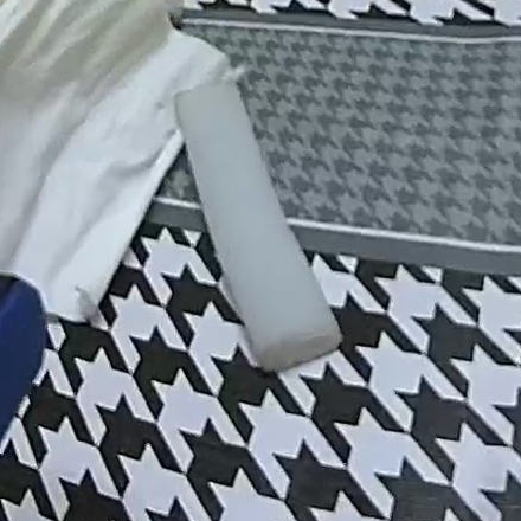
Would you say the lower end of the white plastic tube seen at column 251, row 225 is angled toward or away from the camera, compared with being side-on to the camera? Toward the camera.
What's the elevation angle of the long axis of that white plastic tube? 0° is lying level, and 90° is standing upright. 1°.
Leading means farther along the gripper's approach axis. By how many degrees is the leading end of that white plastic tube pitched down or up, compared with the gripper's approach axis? Up by 21°.
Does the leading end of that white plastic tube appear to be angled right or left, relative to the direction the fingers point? Left.
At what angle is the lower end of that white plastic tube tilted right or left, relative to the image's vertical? Right by 19°.
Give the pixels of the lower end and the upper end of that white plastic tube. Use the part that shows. column 302, row 363 and column 204, row 86
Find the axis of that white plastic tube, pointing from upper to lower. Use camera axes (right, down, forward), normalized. [0.25, 0.73, -0.63]
